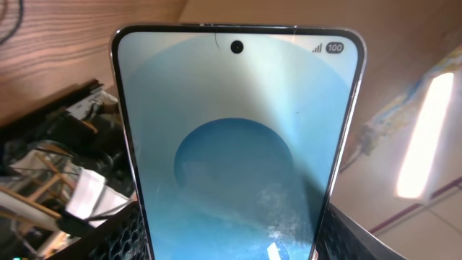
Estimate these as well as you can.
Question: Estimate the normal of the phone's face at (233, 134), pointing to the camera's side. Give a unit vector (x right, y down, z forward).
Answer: (-0.02, 0.39, -0.92)

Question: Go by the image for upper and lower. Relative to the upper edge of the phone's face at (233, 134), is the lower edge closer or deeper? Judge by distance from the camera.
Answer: deeper

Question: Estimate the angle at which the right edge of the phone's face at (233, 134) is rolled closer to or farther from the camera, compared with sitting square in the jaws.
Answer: closer by 1 degree

